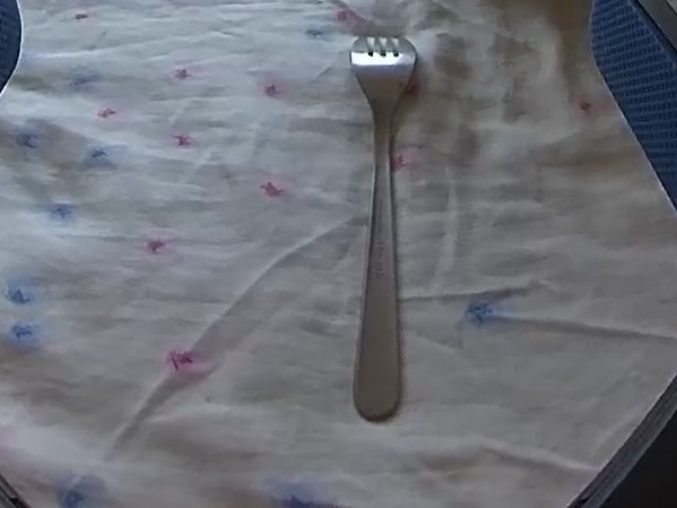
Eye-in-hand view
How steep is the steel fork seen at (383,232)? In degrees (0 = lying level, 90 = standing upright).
1 degree

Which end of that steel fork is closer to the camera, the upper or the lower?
lower

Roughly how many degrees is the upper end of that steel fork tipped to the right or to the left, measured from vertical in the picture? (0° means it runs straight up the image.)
right by 1 degree

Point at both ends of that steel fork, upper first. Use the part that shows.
(385,36) and (376,422)

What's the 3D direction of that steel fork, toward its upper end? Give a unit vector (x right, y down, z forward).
[0.05, -0.85, 0.52]

